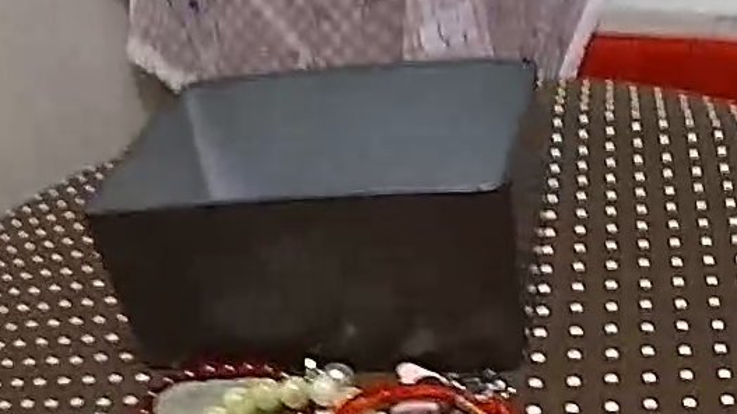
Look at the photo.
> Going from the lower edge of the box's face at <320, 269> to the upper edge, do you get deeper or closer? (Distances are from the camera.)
Closer
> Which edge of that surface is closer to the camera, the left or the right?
Right
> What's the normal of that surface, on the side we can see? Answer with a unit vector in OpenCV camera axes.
[-0.24, 0.53, -0.81]
